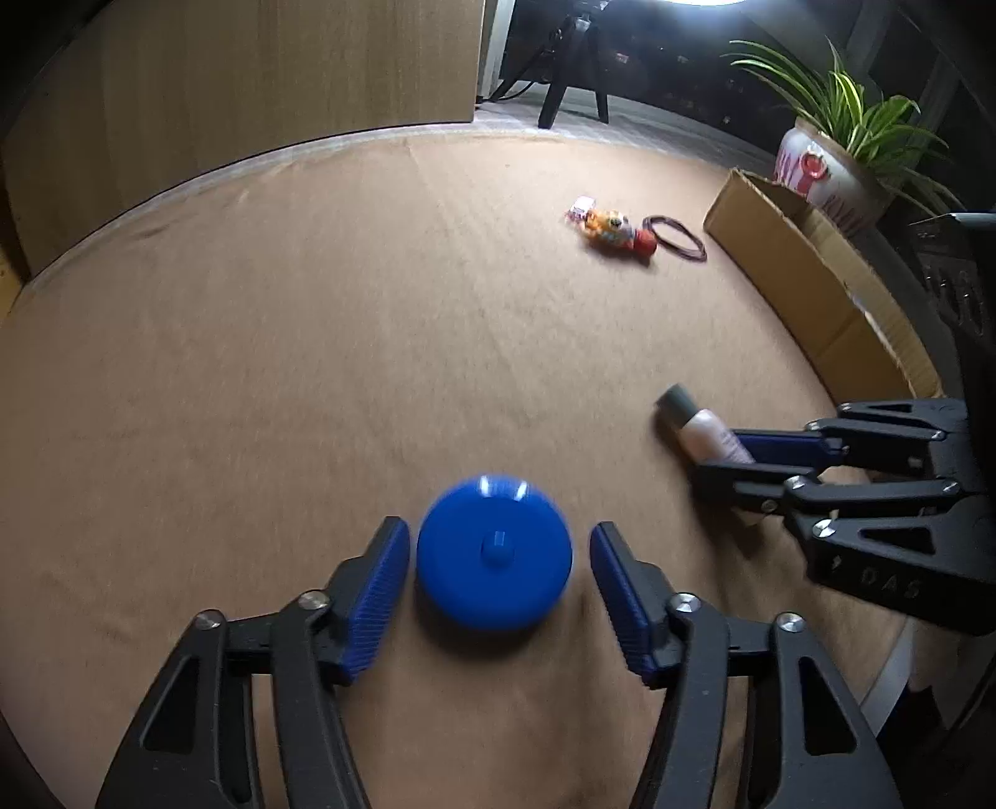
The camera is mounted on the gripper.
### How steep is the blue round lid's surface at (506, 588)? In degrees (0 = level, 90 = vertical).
5 deg

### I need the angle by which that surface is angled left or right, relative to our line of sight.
Right by 7 deg

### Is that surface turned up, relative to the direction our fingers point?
Yes

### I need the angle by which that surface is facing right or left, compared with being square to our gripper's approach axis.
Right by 7 deg

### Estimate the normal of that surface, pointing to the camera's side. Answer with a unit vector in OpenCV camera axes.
x=0.10, y=-0.43, z=-0.90

